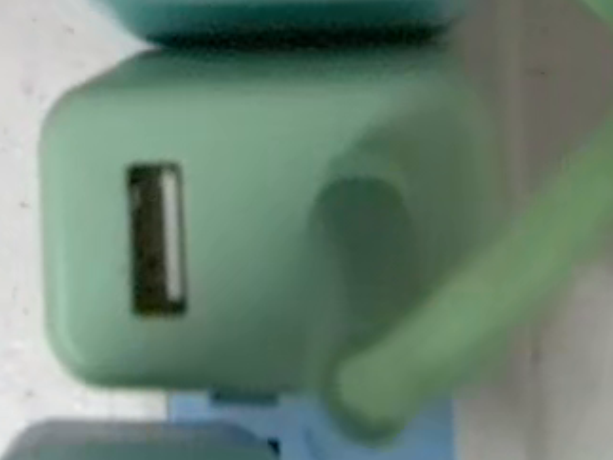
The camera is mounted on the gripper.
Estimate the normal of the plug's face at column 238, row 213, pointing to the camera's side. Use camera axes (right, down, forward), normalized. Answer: (-0.02, 0.21, -0.98)
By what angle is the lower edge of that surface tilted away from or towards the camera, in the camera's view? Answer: Away by 12 degrees
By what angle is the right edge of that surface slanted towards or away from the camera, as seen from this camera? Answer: Towards by 4 degrees
